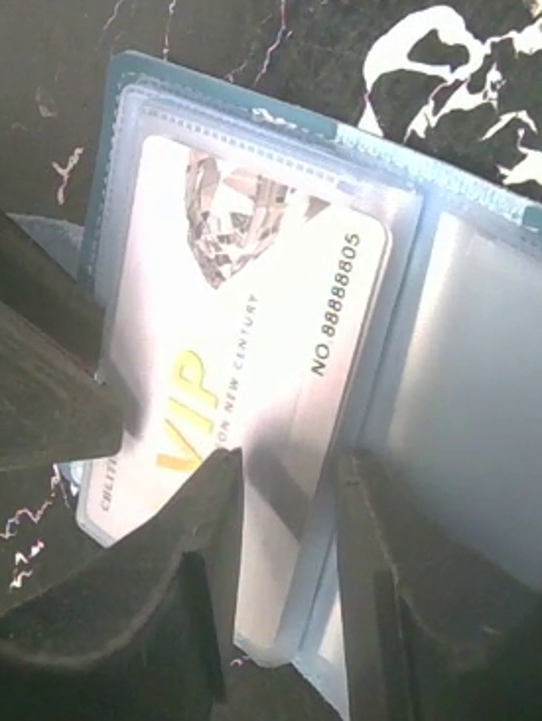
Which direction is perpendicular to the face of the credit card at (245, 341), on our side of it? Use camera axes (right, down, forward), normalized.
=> x=-0.63, y=0.17, z=-0.76
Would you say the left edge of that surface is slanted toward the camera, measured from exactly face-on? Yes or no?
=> No.
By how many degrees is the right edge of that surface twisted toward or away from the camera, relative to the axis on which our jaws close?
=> 38° toward.
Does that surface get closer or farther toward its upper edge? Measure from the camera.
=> Closer.
